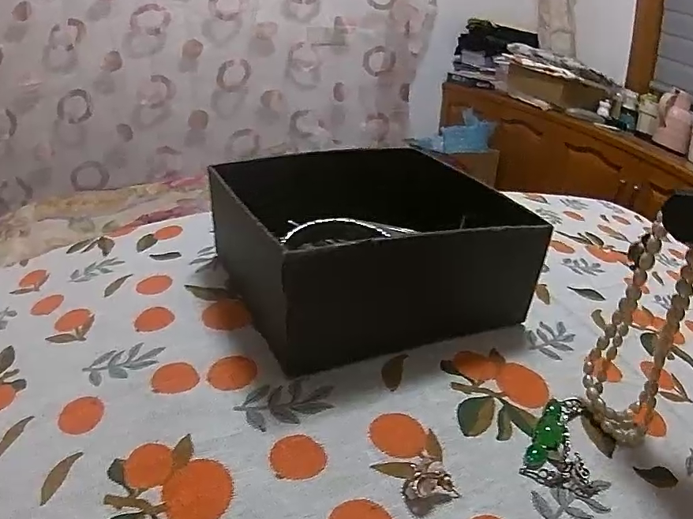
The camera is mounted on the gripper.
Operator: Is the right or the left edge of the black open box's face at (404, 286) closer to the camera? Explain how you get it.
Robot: Normal (right, down, forward): x=0.42, y=0.45, z=-0.79
Result: Left
